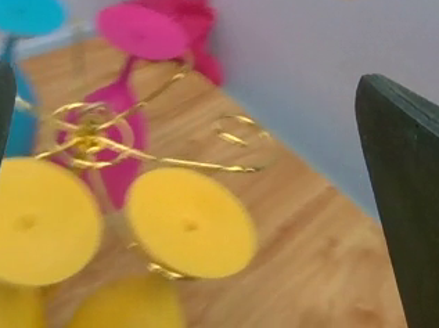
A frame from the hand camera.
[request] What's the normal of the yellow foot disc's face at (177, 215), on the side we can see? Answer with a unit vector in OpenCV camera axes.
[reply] (0.39, -0.66, -0.65)
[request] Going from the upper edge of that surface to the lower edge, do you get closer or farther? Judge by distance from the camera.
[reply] closer
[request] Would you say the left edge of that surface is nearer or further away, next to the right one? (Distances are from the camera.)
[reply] nearer
